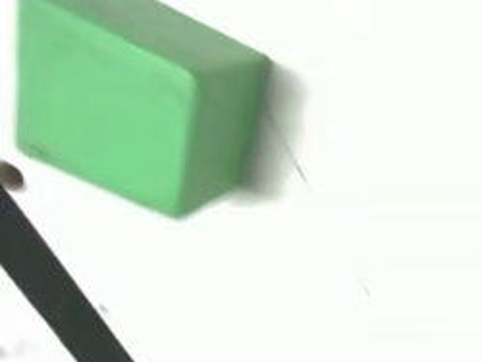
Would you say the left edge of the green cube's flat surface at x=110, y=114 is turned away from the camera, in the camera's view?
Yes
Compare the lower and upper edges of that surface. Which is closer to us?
The upper edge
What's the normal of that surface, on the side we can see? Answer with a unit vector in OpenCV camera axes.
(-0.41, 0.25, -0.88)
